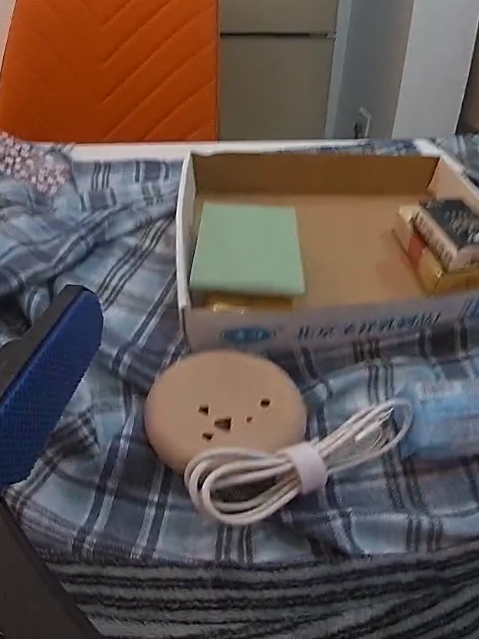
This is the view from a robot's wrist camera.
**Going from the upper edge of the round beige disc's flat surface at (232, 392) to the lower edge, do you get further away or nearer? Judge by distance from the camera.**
nearer

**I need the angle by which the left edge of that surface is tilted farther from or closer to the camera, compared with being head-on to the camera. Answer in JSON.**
{"direction": "closer", "degrees": 3}

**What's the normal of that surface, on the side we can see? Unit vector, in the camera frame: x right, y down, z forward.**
x=0.06, y=-0.71, z=-0.70

